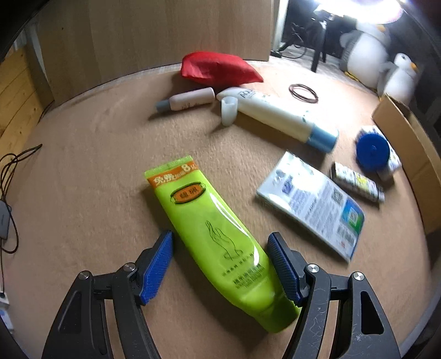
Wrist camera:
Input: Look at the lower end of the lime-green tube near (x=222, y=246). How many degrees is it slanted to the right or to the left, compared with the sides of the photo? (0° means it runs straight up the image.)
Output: 36° right
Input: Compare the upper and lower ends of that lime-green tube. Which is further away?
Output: Upper
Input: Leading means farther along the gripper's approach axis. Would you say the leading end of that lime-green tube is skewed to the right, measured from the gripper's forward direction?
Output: No
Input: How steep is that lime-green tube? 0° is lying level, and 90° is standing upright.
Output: 4°
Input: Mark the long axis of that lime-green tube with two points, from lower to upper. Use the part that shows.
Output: (x=287, y=327) and (x=163, y=158)
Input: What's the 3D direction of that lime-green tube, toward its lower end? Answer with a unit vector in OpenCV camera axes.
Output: [0.57, 0.68, -0.47]
